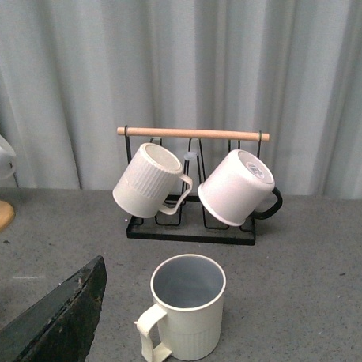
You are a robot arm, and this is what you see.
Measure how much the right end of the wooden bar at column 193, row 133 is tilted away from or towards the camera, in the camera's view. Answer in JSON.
{"direction": "towards", "degrees": 5}

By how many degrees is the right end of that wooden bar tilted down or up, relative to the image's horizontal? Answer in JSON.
{"direction": "down", "degrees": 2}

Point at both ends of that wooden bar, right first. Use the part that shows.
column 269, row 137 and column 117, row 130

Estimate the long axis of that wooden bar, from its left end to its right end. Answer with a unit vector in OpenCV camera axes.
x=0.99, y=0.05, z=-0.11

